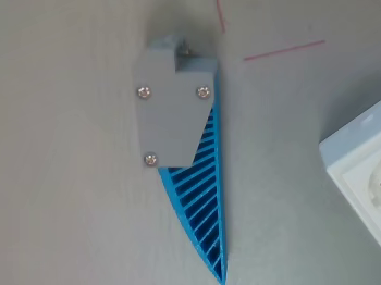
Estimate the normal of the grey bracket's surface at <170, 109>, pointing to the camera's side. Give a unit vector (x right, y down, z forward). [-0.08, 0.28, -0.96]
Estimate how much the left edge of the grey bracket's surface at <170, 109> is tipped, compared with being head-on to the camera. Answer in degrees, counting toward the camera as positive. -6
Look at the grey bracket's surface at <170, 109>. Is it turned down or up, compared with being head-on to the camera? Down
